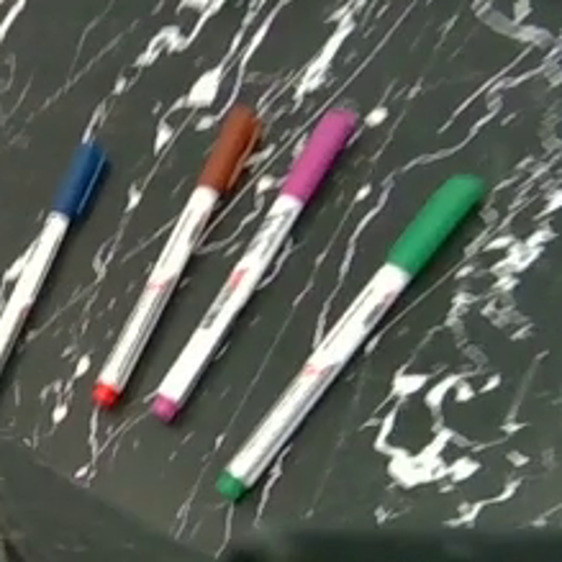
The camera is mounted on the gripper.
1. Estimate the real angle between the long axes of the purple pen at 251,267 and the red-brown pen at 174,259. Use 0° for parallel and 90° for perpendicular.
5°
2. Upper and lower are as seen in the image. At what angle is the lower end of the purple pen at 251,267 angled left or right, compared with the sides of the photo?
Left by 31°
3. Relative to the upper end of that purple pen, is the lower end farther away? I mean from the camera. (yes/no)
No
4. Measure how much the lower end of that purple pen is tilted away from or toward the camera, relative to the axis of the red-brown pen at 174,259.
Away by 2°
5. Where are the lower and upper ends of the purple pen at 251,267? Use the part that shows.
159,417 and 347,107
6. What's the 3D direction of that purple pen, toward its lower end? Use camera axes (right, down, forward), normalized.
(-0.46, 0.83, -0.32)
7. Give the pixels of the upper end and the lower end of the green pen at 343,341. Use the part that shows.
473,175 and 222,495
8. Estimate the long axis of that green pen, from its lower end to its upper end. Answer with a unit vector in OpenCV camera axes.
(0.57, -0.79, 0.23)
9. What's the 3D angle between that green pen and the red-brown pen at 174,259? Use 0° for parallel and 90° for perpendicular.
13°
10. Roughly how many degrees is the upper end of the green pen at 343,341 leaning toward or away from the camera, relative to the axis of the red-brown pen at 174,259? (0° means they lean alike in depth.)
Toward by 7°
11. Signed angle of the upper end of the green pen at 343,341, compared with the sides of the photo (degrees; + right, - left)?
38
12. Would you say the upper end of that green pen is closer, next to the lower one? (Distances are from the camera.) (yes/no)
No
